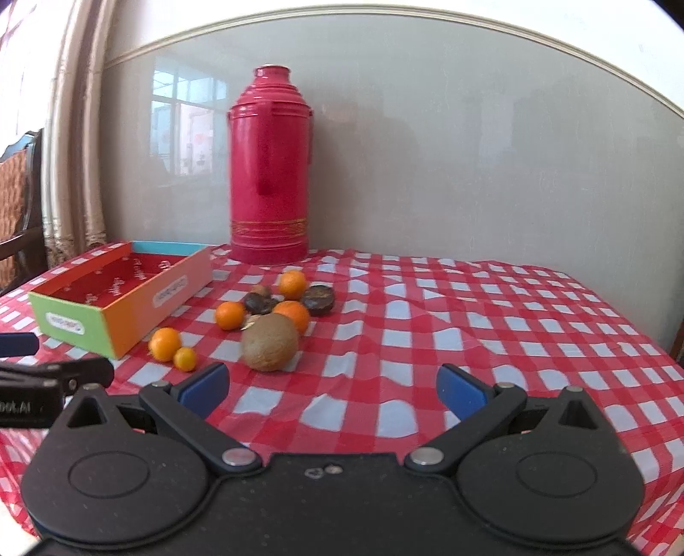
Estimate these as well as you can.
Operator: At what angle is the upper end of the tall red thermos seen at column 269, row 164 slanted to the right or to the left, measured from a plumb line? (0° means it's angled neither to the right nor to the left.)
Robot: 0 degrees
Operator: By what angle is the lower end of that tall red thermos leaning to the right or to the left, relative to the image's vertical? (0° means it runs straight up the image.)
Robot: 0 degrees
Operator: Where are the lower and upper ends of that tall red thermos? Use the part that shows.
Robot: column 271, row 265 and column 272, row 64
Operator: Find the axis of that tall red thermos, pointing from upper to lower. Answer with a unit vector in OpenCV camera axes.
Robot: [-0.04, 0.93, 0.36]
